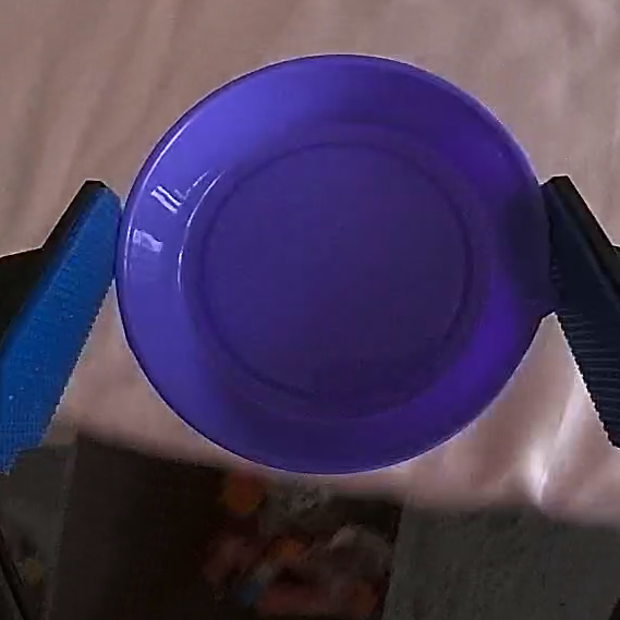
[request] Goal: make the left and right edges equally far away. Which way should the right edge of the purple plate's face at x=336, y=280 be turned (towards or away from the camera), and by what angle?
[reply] Turn it 5° away from the camera
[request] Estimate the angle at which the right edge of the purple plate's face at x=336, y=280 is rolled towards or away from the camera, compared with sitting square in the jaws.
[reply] 7° towards
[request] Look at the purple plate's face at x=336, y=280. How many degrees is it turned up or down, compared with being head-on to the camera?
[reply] 11° up
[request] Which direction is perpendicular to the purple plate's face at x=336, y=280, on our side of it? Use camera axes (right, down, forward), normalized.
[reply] (-0.13, -0.15, -0.98)
